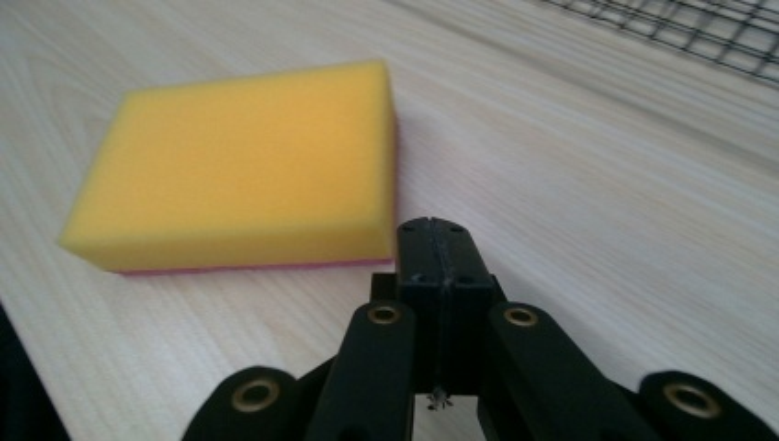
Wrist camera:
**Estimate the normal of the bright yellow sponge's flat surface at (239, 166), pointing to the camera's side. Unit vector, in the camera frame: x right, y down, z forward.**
x=-0.15, y=-0.45, z=-0.88

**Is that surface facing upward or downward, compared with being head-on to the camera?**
Up.

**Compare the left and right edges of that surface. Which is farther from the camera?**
The left edge.

